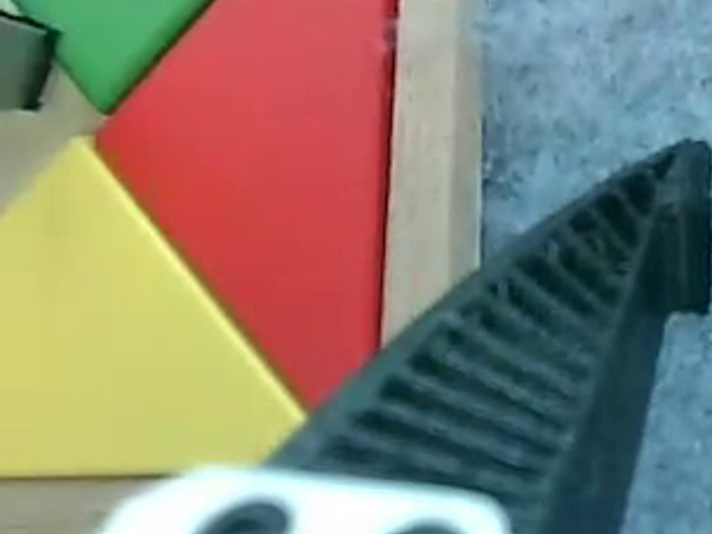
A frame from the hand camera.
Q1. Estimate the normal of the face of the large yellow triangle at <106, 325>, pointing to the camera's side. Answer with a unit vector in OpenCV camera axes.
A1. [-0.55, -0.01, -0.83]

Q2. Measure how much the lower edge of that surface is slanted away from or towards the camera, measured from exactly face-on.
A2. away by 1 degree

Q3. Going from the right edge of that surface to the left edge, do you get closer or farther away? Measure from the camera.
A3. farther away

